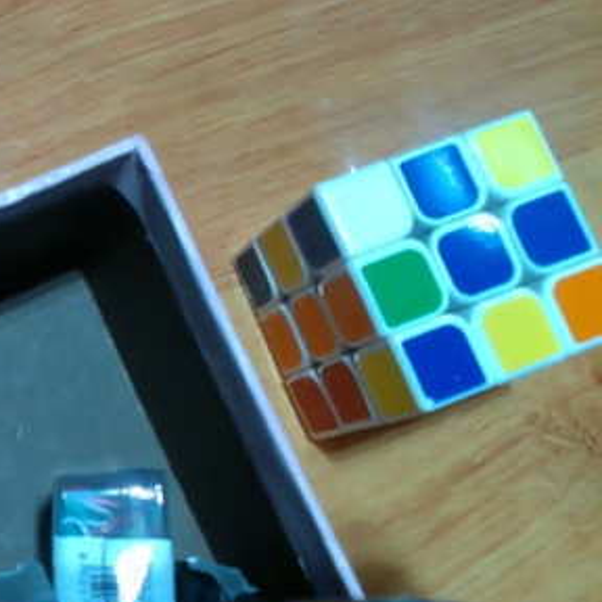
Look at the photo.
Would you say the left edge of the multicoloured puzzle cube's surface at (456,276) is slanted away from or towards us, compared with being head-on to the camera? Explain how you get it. Normal (right, down, forward): x=0.39, y=-0.24, z=-0.89
Result: Towards us
